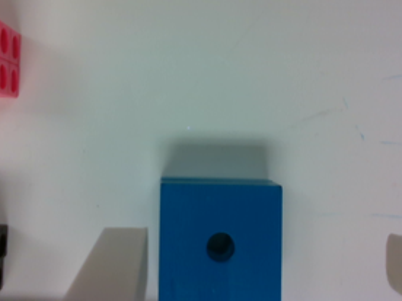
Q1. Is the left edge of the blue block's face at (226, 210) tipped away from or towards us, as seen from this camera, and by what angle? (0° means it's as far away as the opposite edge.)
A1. 8° towards us.

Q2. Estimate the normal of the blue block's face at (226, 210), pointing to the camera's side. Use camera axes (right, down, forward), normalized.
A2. (0.08, 0.00, -1.00)

